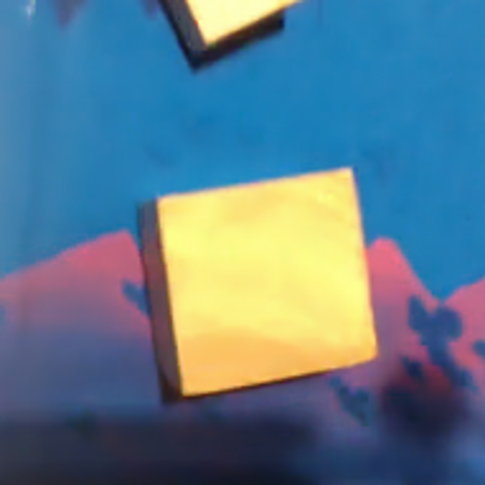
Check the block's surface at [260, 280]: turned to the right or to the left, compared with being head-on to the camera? Right.
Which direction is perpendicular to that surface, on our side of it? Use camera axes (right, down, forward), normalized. (0.16, -0.01, -0.99)
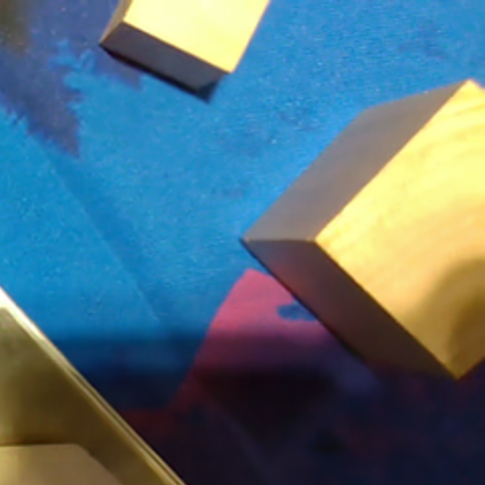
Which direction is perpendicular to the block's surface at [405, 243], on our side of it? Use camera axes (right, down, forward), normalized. (0.30, 0.02, -0.95)
